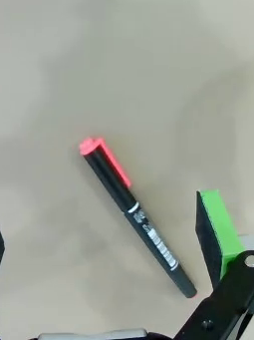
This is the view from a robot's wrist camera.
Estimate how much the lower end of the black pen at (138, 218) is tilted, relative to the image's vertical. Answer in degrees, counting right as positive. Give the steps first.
Ends: lower (191, 297); upper (86, 139)
Result: 34
